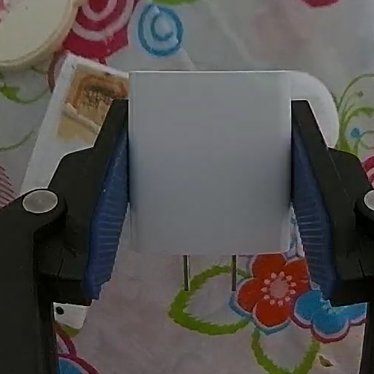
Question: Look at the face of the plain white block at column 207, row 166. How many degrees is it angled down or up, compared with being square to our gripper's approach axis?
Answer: 25° up

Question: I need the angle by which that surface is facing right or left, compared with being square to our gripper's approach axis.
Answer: 1° left

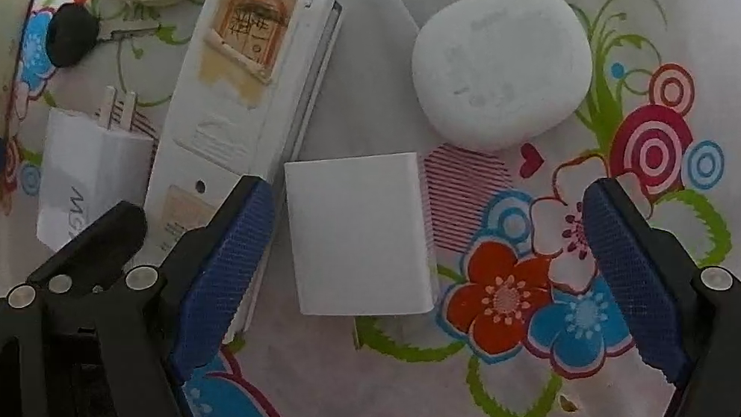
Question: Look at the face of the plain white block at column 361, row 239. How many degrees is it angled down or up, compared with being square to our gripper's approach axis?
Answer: 30° up

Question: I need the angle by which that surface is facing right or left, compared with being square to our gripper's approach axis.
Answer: 8° left

